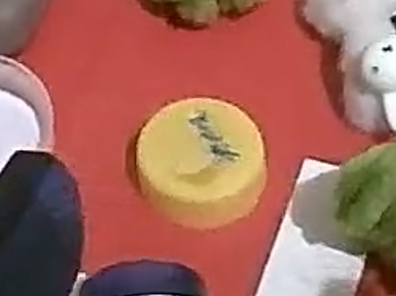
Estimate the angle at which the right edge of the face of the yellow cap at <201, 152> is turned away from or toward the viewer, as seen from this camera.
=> 2° toward
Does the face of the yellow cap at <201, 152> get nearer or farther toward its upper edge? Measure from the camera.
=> farther
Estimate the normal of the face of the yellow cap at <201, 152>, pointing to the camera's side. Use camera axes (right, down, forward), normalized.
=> (-0.03, -0.54, -0.84)
